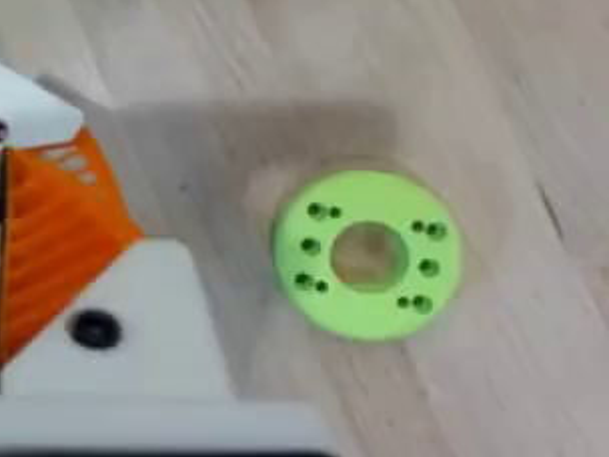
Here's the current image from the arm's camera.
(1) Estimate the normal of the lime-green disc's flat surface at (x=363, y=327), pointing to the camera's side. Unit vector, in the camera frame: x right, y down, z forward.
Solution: [0.19, 0.13, -0.97]
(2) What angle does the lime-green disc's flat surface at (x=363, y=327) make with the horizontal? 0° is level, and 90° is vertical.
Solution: 1°
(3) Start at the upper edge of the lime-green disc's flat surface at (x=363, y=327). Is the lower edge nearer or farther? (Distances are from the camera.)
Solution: farther
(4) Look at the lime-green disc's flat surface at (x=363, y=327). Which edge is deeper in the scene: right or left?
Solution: right
